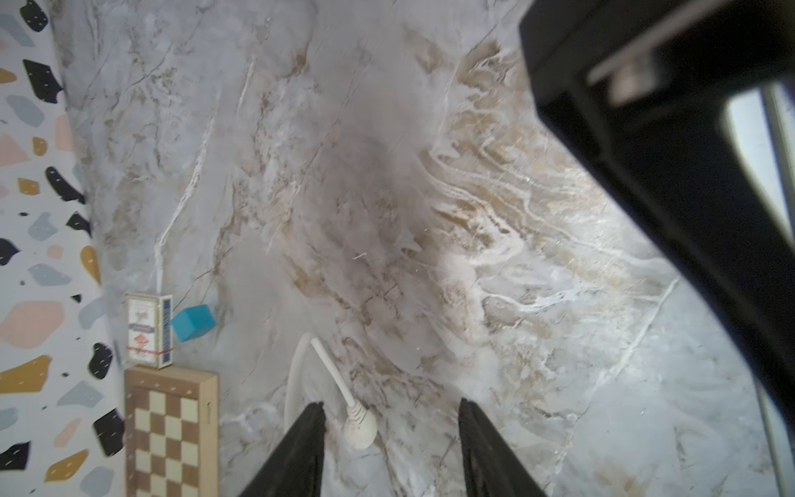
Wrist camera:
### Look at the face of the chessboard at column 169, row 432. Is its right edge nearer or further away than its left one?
Nearer

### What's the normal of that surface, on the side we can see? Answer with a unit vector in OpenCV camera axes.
(-0.22, 0.00, -0.98)

